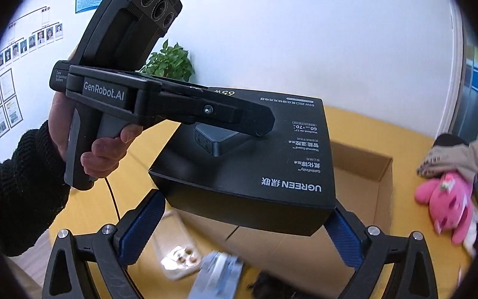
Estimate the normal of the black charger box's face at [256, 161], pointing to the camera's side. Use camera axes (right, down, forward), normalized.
x=-0.04, y=-0.67, z=-0.74
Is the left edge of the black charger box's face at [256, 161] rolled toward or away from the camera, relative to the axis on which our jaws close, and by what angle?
away by 3°
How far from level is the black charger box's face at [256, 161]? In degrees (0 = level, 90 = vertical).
14°
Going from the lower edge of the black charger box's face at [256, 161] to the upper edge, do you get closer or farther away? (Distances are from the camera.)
farther away
